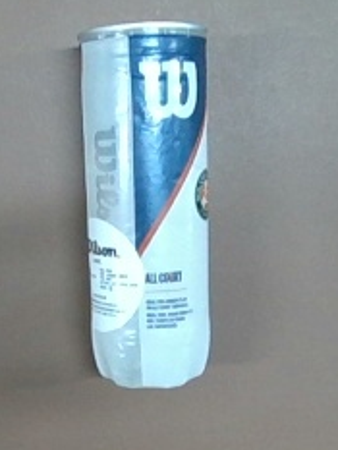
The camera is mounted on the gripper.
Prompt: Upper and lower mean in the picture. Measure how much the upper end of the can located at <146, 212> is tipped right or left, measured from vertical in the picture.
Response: 0°

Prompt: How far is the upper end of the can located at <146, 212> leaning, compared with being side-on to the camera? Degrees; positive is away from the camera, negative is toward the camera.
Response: -6

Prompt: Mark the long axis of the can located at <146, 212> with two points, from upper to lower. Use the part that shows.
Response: <146, 22> and <147, 387>

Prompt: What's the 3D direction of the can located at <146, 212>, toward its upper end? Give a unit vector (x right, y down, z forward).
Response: x=0.00, y=-0.99, z=-0.11

